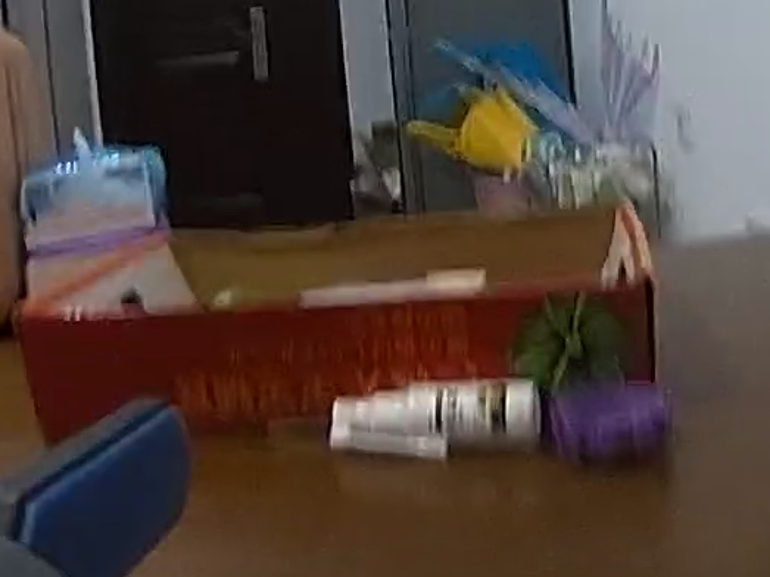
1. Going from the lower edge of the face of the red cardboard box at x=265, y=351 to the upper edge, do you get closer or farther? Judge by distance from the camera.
Closer
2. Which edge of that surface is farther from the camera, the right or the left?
The left edge
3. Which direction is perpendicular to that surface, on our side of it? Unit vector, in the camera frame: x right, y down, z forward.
(-0.16, 0.25, -0.95)
